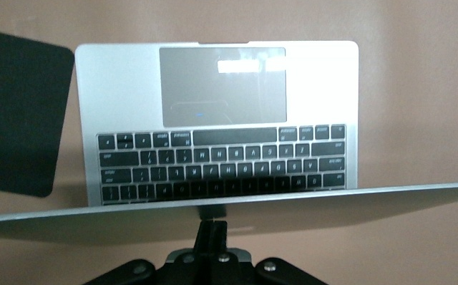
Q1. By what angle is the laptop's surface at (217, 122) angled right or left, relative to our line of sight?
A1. Right by 3°.

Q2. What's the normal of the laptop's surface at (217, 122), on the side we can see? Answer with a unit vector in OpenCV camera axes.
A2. x=0.10, y=0.12, z=-0.99

